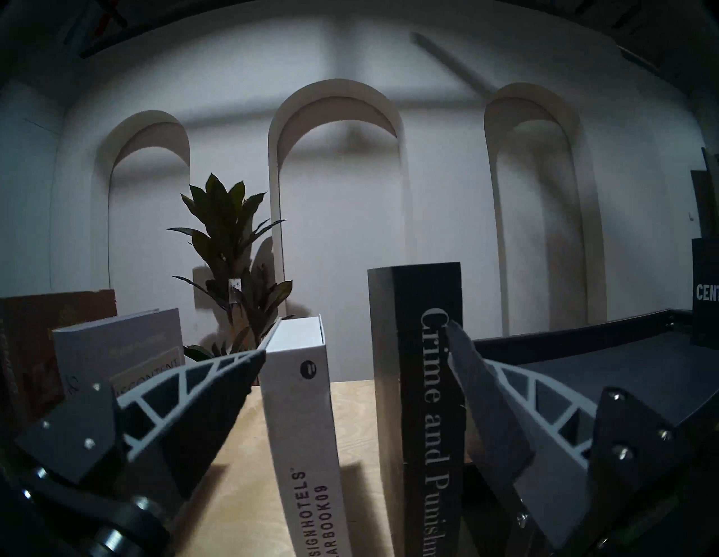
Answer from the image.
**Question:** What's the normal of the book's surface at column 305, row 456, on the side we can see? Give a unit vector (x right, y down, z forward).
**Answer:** [0.18, 0.00, -0.98]

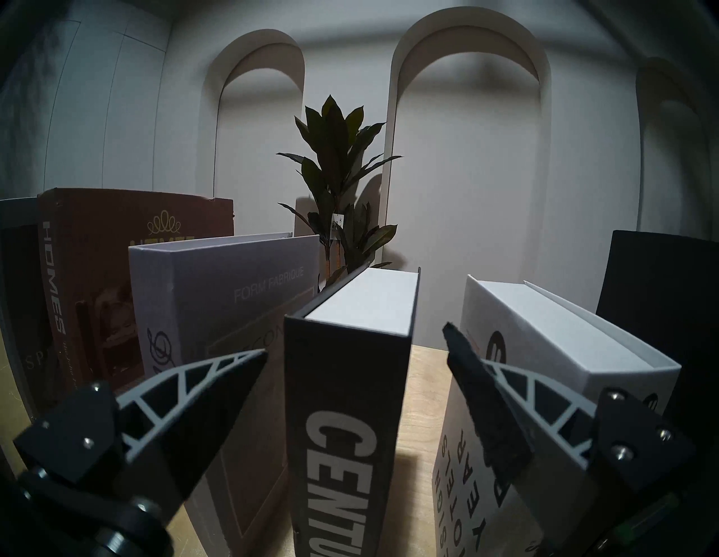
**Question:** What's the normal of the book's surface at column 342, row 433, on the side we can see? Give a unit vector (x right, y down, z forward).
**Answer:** [-0.22, 0.20, -0.95]

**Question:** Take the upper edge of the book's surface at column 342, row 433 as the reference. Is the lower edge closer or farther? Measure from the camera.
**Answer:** farther

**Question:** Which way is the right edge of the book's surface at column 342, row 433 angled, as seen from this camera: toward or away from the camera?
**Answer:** toward

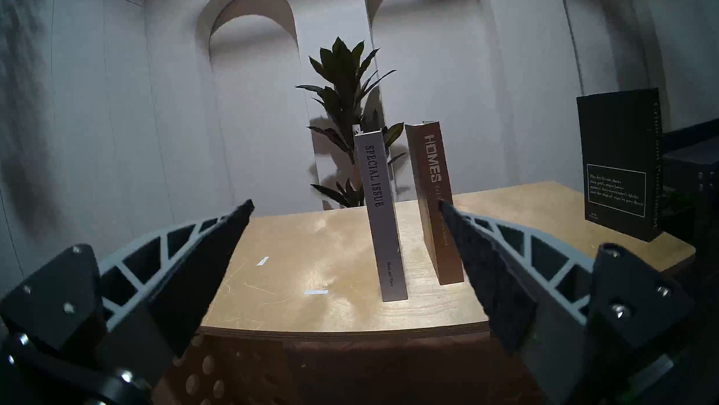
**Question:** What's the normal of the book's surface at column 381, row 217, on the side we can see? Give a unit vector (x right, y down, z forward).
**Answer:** [-0.07, 0.29, -0.95]

